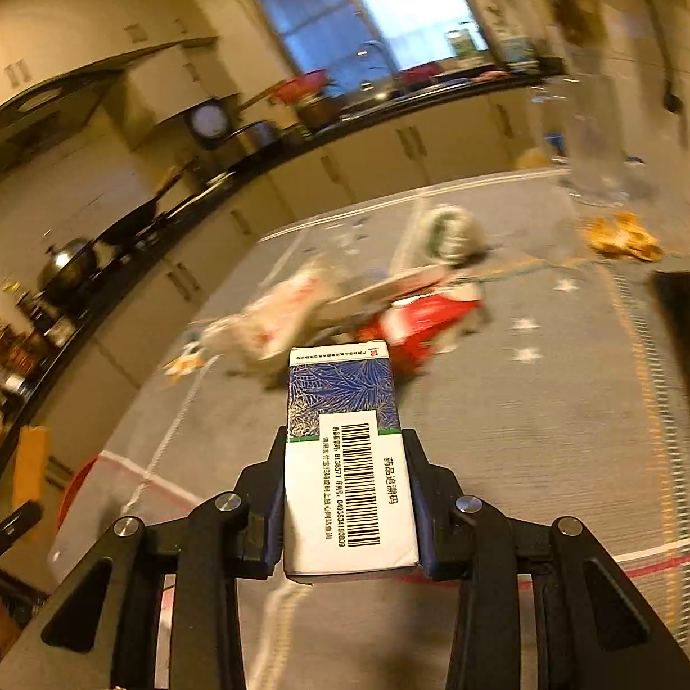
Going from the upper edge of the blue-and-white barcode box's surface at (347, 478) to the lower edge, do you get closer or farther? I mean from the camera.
Closer

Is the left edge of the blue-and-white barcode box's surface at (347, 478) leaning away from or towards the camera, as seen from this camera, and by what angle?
Away by 6 degrees

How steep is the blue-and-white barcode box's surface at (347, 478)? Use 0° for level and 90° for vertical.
20 degrees

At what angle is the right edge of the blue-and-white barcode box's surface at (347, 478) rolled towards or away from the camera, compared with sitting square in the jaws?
Towards by 6 degrees

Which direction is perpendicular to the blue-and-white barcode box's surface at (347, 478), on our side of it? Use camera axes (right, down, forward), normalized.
x=-0.10, y=-0.65, z=-0.76

